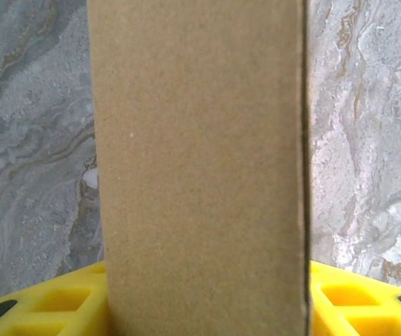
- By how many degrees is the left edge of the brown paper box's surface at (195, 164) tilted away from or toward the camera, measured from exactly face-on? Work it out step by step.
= Normal (right, down, forward): [-0.16, 0.12, -0.98]
Result: Away from the camera by 10°.
